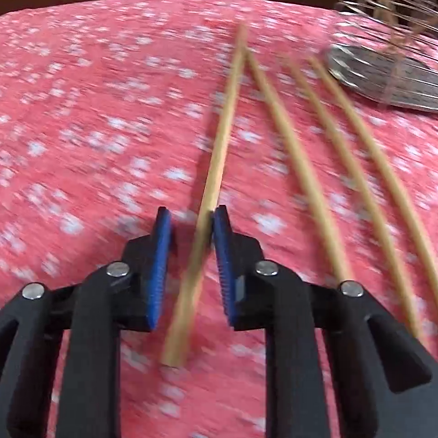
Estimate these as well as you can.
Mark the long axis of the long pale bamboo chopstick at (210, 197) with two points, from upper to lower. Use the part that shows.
(243, 24) and (170, 366)

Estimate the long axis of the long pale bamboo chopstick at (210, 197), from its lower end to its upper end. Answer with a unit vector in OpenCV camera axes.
[0.17, -0.90, 0.40]

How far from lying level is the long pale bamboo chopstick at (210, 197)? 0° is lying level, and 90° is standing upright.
0 degrees.

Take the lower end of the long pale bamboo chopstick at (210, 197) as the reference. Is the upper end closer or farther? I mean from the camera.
Farther.

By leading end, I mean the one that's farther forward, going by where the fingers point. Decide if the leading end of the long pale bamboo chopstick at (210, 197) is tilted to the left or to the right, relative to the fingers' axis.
Right.

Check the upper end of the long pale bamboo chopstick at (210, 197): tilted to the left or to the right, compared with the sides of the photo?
Right.

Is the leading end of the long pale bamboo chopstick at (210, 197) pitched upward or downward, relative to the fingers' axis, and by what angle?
Up by 37 degrees.

